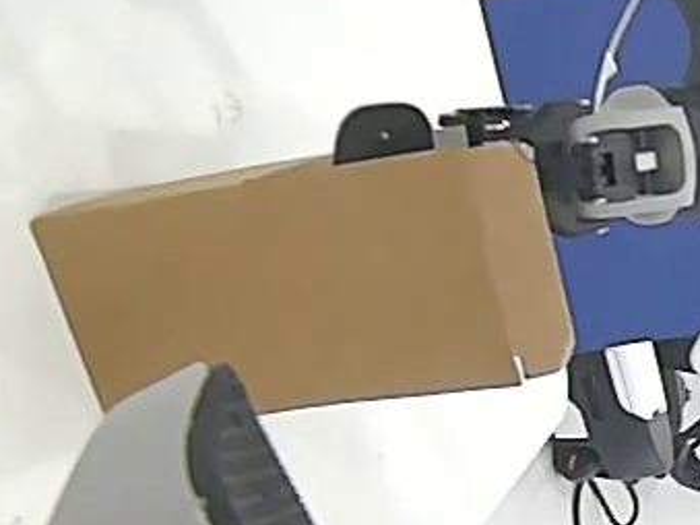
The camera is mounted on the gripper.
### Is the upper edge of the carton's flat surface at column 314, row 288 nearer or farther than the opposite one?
nearer

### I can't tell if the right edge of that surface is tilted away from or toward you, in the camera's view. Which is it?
toward

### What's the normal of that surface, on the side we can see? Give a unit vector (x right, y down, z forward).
[-0.35, 0.21, -0.91]

